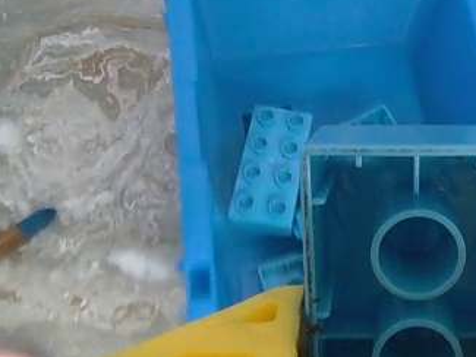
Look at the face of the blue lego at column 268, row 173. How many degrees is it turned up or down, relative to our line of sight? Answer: Up by 18°
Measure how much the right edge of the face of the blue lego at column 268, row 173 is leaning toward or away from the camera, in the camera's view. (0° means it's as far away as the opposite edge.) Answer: Toward the camera by 4°
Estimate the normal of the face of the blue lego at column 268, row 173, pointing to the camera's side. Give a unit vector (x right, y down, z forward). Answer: x=-0.12, y=-0.29, z=-0.95
